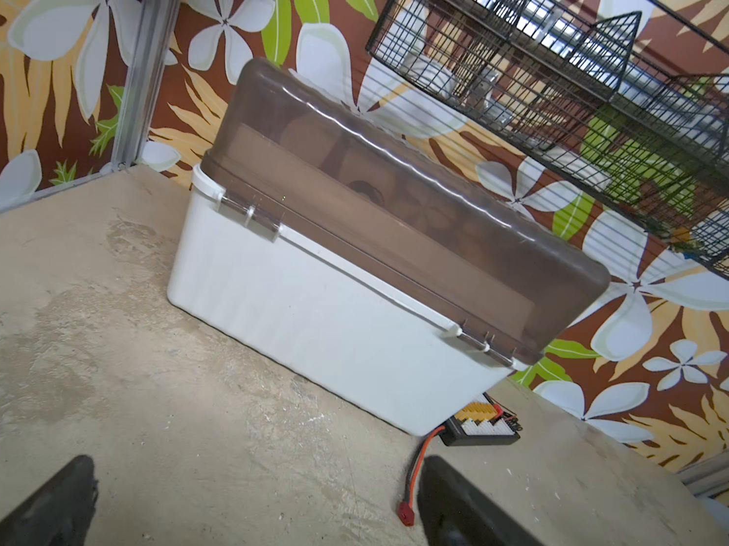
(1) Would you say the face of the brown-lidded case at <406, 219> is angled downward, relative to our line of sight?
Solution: yes
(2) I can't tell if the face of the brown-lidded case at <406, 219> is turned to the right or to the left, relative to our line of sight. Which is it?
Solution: right
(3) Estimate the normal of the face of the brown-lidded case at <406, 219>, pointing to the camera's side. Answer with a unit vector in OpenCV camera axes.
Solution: [0.11, 0.35, -0.93]
